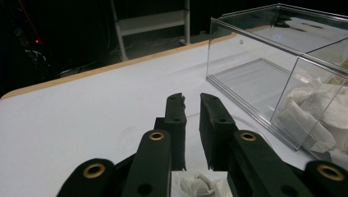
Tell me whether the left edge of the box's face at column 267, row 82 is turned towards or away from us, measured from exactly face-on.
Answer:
away from us
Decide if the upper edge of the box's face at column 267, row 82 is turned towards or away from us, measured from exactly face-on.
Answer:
towards us
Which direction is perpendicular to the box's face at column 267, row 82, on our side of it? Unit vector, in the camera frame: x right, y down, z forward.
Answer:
(-0.88, 0.35, -0.30)
